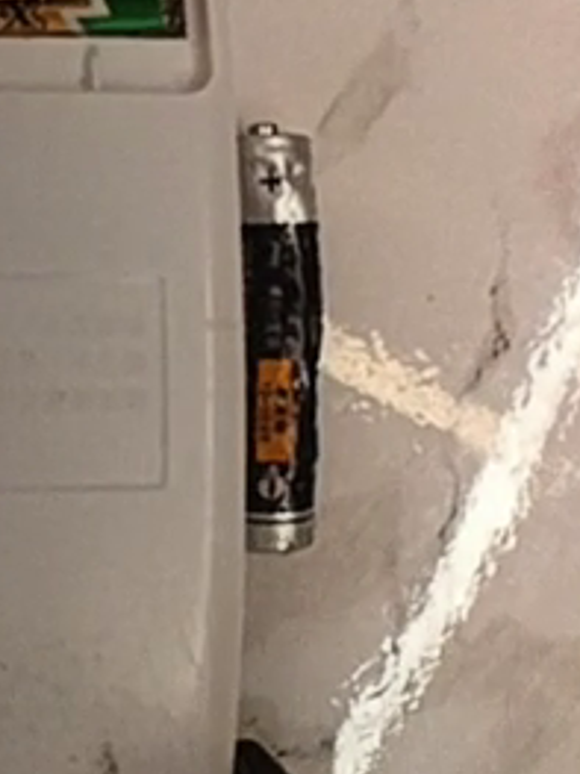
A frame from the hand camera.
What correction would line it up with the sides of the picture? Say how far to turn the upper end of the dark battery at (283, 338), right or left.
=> 0°
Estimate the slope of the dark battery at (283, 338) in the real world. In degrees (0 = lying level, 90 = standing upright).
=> 0°
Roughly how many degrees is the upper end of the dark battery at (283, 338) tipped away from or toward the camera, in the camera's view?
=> 4° toward
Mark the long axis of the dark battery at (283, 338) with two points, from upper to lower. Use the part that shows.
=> (277, 124) and (279, 552)
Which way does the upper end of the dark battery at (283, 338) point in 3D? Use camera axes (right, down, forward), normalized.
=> (0.00, -0.99, -0.11)
